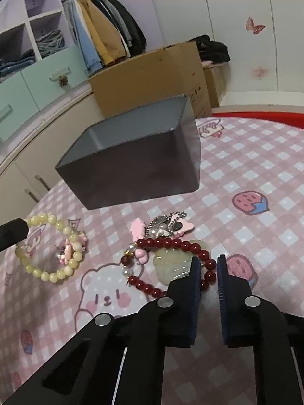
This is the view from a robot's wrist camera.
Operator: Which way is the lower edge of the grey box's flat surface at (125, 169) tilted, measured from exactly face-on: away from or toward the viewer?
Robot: Away
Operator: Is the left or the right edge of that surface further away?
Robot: Left
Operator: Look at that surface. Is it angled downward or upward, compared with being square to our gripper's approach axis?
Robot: Down
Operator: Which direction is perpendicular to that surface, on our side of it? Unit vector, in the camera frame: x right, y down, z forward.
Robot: [-0.17, 0.74, -0.65]
